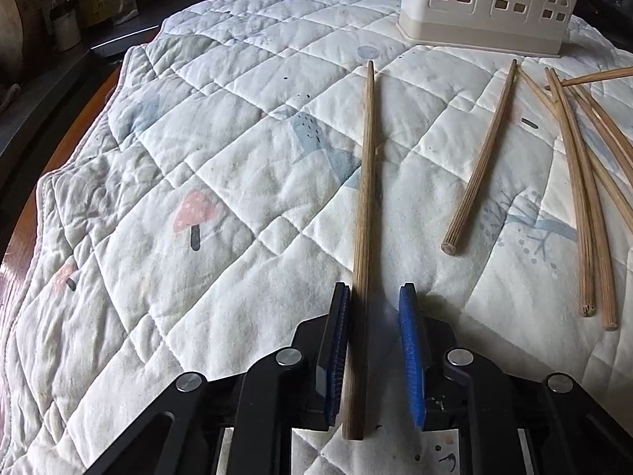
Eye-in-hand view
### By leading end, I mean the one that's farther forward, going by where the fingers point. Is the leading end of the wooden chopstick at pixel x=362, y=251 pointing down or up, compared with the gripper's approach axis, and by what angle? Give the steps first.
Ends: upper x=374, y=61; lower x=353, y=440
Axis, lower to upper (right, down, forward): [0.13, -0.84, 0.53]
Fingers: [0.16, -0.34, 0.93]
Result: 37° up.

